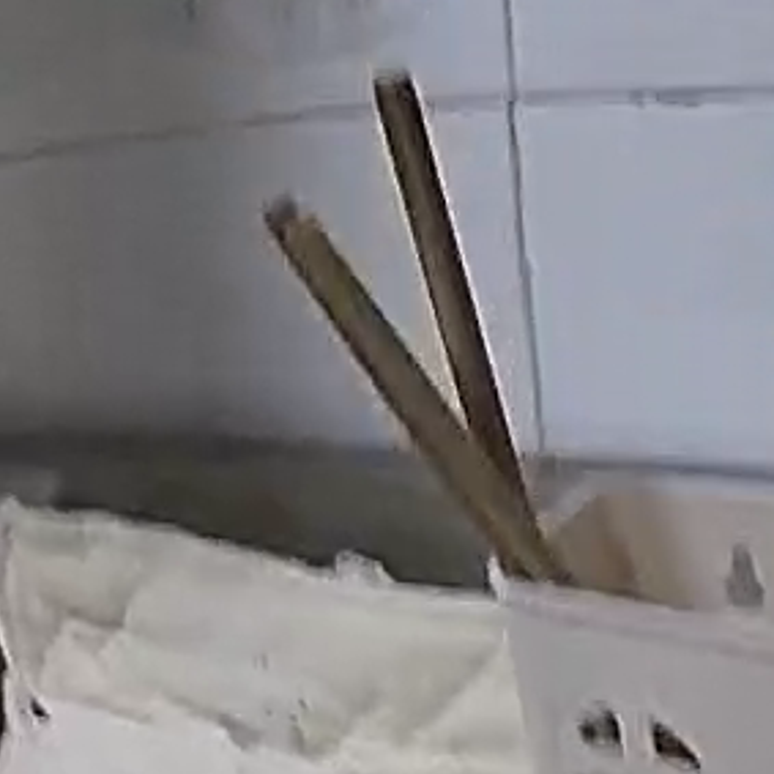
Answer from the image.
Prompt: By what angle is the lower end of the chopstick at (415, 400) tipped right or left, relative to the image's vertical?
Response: 36° right

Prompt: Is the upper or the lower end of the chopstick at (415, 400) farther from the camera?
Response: the lower end

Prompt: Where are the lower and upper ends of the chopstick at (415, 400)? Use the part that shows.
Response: (557, 594) and (276, 205)

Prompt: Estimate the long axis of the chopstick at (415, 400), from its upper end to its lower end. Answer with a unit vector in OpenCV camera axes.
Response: x=0.56, y=0.75, z=0.37

